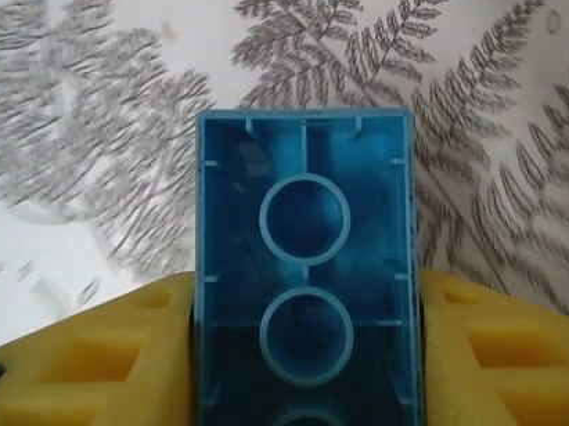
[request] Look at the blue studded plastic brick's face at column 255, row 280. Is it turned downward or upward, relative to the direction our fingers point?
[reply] Up
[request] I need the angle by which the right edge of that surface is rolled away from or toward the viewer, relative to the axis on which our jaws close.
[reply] 1° toward
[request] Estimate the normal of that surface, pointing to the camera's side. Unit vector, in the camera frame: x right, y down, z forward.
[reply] [-0.05, 0.01, -1.00]
